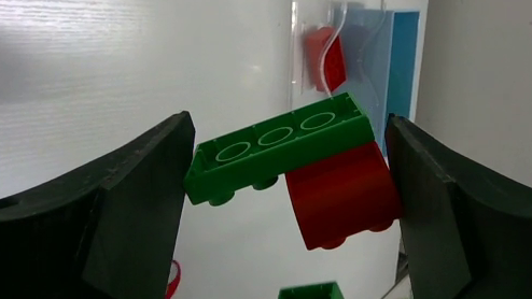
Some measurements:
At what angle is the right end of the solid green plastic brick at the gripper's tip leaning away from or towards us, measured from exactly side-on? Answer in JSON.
{"direction": "towards", "degrees": 4}
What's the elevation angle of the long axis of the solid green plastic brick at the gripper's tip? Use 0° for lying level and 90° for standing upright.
40°
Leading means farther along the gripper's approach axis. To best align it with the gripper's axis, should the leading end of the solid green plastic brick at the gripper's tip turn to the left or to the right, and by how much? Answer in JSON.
{"turn": "left", "degrees": 71}
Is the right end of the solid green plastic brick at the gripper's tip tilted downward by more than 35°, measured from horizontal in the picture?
no
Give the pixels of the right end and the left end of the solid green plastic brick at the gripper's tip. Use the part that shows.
(x=365, y=112) and (x=184, y=186)
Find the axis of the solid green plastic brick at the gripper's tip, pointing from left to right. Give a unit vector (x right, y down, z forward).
x=0.92, y=-0.37, z=-0.09
